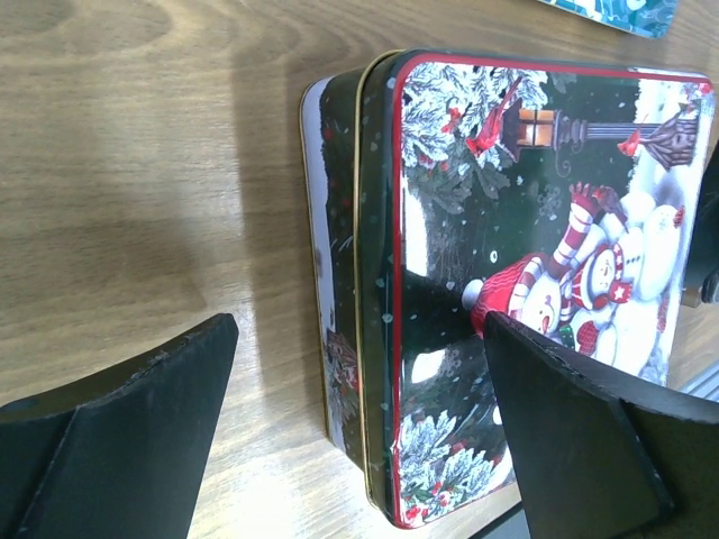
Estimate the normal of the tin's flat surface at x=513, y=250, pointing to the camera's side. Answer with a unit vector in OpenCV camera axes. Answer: [0.42, 0.26, -0.87]
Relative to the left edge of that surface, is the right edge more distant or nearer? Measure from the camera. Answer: More distant
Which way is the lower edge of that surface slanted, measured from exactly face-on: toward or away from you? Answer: Away
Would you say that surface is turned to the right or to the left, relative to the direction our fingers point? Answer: Right
